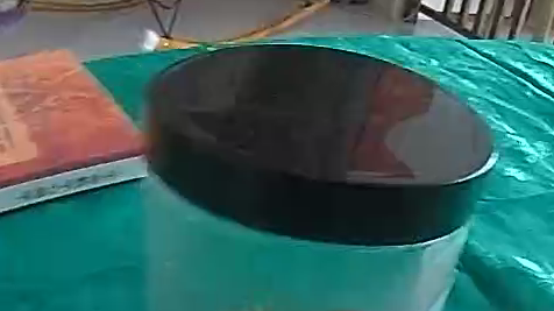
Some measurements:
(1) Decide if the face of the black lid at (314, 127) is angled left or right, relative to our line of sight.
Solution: Right.
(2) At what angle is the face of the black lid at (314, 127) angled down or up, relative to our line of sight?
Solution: Up by 64 degrees.
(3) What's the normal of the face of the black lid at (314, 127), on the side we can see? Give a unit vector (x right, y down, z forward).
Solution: [0.12, -0.87, -0.48]
